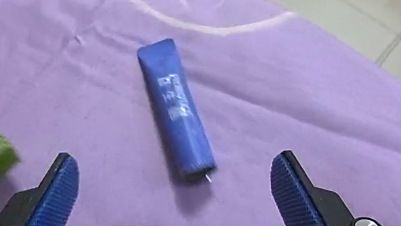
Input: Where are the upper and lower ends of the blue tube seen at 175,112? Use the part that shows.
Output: 152,42 and 199,182
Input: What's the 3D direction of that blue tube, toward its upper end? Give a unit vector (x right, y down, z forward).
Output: x=-0.30, y=-0.76, z=0.58
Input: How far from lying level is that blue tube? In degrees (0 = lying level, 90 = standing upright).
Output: 3 degrees.
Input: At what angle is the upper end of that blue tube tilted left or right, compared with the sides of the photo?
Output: 18 degrees left.
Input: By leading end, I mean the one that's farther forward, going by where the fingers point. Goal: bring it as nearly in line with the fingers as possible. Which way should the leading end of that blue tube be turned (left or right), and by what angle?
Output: Turn it 16 degrees right.
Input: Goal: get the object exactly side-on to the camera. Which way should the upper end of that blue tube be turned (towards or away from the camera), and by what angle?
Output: Turn it 39 degrees towards the camera.
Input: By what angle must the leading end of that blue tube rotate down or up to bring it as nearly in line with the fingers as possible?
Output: Turn it 30 degrees down.
